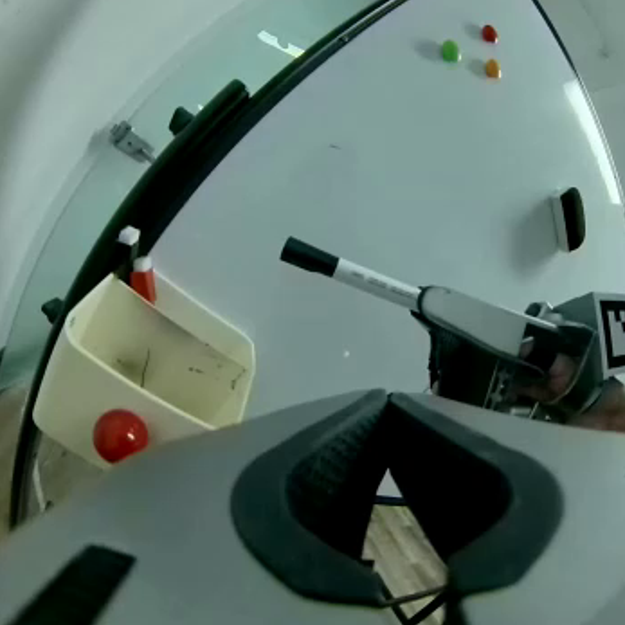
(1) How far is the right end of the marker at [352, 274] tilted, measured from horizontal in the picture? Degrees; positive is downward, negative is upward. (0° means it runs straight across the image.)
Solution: 22
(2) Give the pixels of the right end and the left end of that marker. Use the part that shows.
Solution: [420, 300] and [284, 246]
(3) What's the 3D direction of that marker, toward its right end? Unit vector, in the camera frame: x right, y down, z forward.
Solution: [0.93, 0.36, 0.01]
